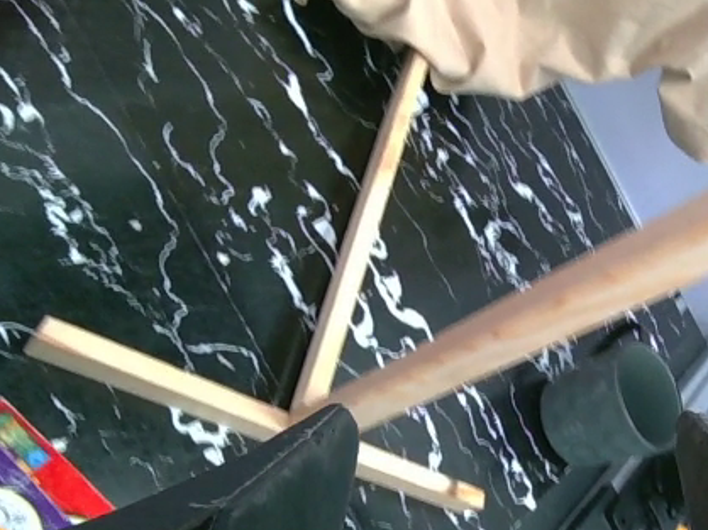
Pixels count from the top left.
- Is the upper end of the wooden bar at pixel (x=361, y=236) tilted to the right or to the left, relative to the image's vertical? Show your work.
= Ends: upper (x=419, y=53); lower (x=305, y=413)
Result: right
